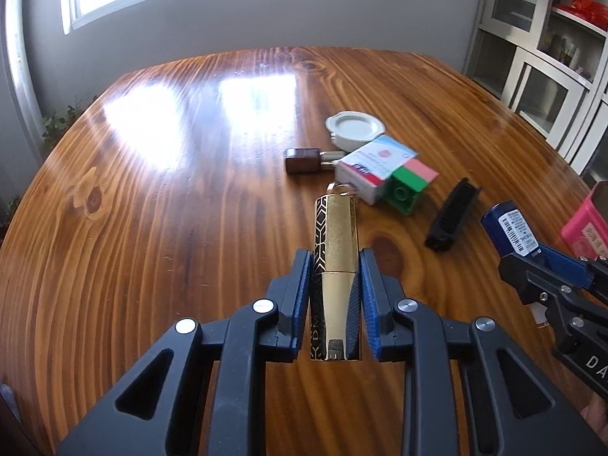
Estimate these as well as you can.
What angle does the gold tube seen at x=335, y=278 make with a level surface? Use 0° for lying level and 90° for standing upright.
10°
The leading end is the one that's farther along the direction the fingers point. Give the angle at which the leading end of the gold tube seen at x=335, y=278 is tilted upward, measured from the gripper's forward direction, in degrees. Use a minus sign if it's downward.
39
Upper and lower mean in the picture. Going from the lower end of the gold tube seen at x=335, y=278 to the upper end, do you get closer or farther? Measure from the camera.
farther
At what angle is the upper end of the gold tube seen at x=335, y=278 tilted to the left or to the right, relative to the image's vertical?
0°
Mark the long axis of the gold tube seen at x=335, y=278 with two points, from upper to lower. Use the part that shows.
x=335, y=194 and x=335, y=360
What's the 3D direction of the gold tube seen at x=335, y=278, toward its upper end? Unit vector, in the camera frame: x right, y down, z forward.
x=0.06, y=-0.89, z=0.45
